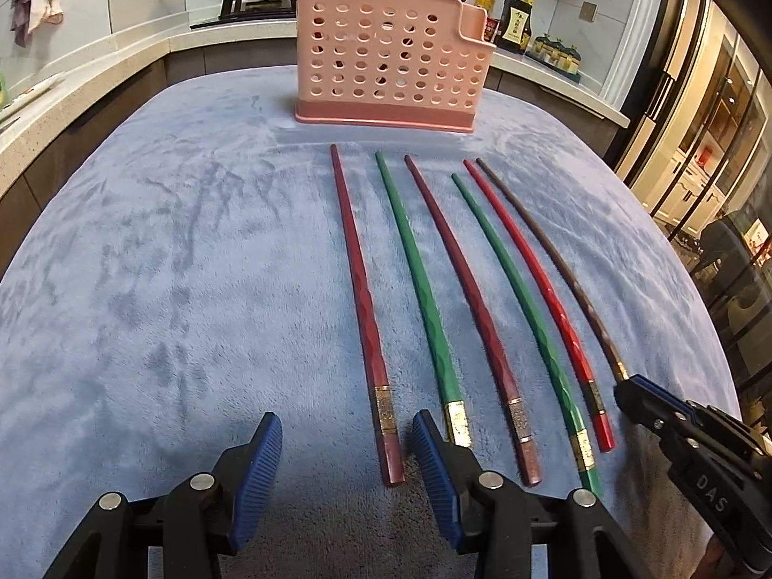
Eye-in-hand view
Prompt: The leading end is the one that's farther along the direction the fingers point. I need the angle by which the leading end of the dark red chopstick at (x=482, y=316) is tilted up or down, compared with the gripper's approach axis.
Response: 44 degrees up.

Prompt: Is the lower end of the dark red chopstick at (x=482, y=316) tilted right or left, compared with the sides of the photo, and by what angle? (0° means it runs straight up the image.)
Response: 22 degrees right.

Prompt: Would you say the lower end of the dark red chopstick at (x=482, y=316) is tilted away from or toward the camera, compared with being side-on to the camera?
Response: Toward.

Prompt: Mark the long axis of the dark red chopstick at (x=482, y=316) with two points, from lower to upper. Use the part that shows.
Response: (x=534, y=485) and (x=404, y=156)

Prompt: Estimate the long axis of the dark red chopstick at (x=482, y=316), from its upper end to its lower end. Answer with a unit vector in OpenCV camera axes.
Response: [0.21, 0.78, -0.59]

